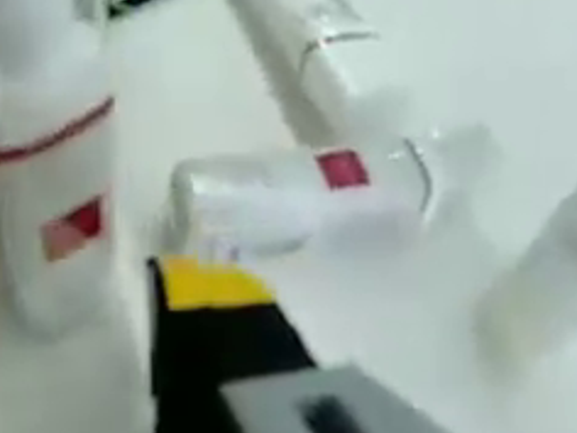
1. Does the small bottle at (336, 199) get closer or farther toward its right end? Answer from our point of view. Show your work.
Ends: right (494, 166); left (172, 217)
Axis, left to right (right, down, forward): (0.94, -0.09, 0.34)
Result: farther
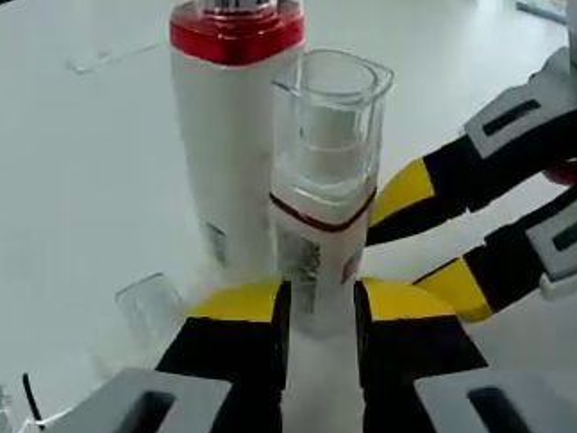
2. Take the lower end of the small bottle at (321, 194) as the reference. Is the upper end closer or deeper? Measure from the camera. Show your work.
Ends: upper (324, 50); lower (318, 337)
Axis, lower to upper (right, down, forward): (-0.03, -0.77, -0.63)
Result: closer
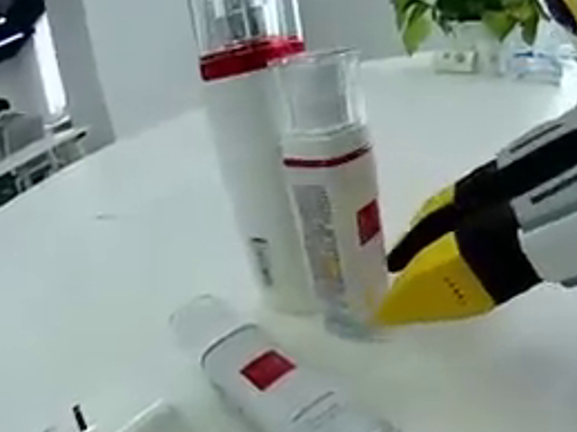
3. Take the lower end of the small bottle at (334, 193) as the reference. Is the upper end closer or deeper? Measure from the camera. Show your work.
Ends: upper (314, 53); lower (357, 336)
Axis, lower to upper (right, down, forward): (-0.20, -0.93, -0.31)
Result: closer
